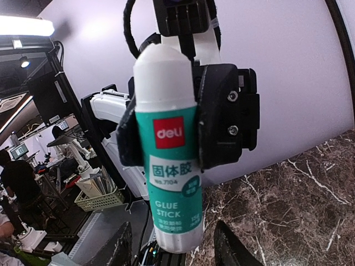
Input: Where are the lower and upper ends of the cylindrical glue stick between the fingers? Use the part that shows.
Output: column 183, row 252 and column 159, row 43
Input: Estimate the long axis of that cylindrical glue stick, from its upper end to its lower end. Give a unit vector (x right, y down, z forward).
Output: (0.10, 0.98, 0.19)
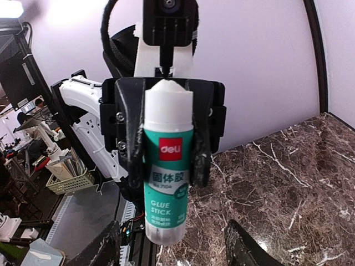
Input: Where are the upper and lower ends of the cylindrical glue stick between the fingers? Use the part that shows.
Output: column 170, row 80 and column 165, row 245
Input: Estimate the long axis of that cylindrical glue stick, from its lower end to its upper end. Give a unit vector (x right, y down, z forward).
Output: (0.04, -0.96, -0.26)
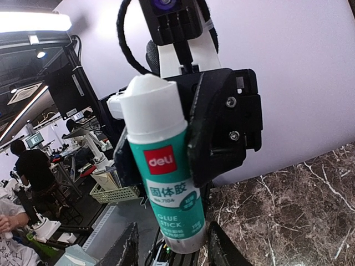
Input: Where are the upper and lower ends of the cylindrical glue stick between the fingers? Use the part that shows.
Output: column 143, row 74 and column 190, row 253
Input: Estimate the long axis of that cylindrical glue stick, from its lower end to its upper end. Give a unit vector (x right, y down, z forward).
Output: (-0.21, -0.93, -0.29)
